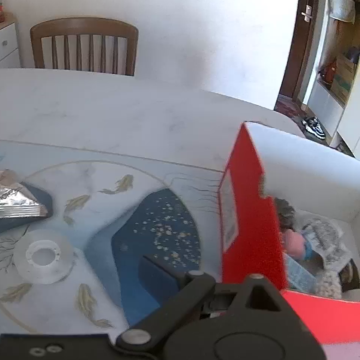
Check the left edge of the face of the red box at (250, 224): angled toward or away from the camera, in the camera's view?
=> Away from the camera.
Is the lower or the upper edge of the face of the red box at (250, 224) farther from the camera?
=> The upper edge.
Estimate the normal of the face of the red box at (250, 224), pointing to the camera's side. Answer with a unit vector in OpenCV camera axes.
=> [-0.97, -0.19, -0.16]
